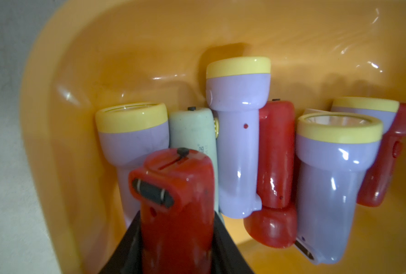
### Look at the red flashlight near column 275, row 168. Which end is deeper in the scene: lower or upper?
lower

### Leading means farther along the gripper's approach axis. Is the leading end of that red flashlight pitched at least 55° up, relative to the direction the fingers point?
yes

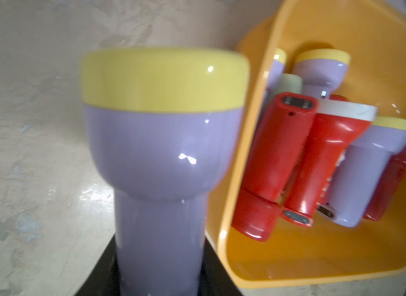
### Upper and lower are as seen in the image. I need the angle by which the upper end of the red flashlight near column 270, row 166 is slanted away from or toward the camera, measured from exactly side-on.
away by 4°

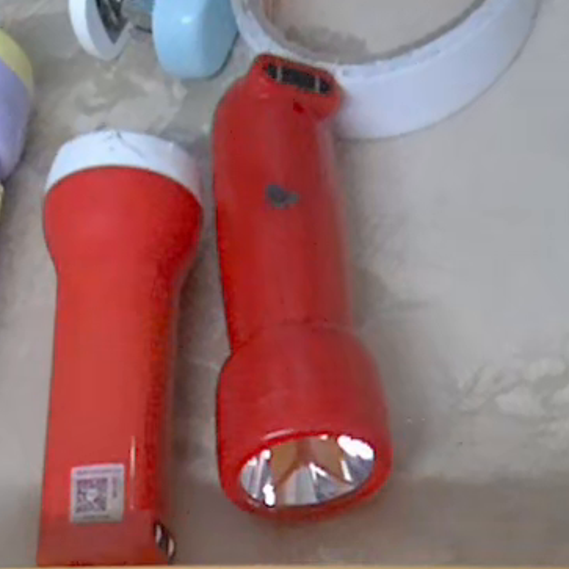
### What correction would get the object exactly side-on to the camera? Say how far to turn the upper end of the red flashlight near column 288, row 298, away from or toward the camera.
turn it toward the camera by 36°

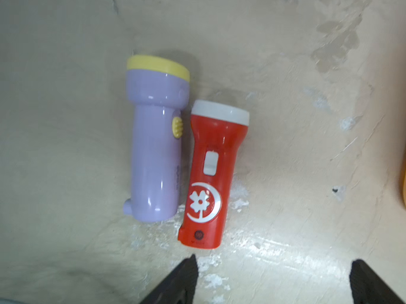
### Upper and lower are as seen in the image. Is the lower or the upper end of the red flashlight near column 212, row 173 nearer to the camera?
upper

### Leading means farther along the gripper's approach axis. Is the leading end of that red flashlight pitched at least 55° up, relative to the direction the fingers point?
yes

